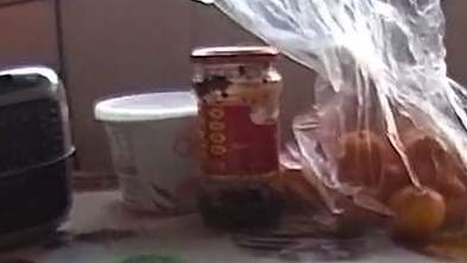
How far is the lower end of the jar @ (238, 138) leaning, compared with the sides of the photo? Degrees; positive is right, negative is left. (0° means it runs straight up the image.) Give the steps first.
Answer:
Ends: lower (240, 230); upper (235, 46)
Result: 2
